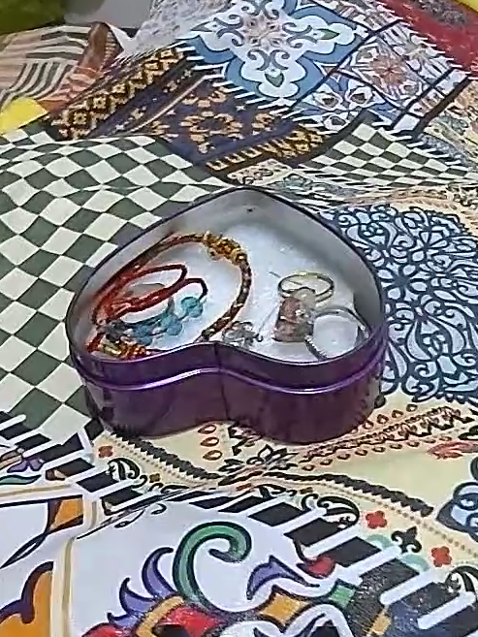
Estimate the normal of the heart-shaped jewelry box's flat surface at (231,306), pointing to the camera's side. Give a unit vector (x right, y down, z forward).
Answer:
(-0.12, -0.73, -0.67)
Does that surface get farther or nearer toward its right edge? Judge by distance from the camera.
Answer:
nearer
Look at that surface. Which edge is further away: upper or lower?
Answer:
upper
